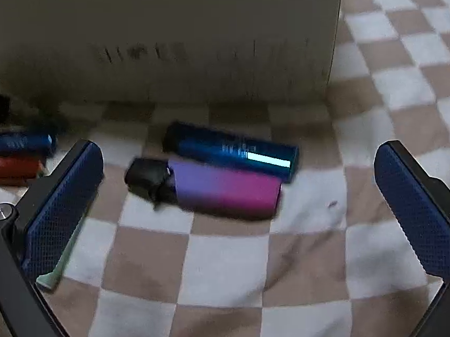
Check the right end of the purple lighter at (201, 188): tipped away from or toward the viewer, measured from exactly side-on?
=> toward the viewer
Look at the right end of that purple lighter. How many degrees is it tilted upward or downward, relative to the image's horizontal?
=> 12° downward
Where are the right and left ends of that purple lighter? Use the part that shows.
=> (278, 201) and (126, 168)
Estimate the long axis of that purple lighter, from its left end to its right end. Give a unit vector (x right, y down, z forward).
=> [0.96, 0.18, -0.21]
